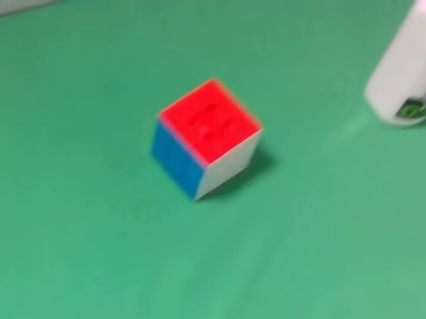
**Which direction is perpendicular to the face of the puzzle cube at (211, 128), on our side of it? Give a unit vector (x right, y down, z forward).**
(0.15, -0.51, -0.85)

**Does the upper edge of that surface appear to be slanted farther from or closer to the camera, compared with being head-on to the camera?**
farther

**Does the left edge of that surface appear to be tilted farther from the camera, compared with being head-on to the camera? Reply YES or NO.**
NO

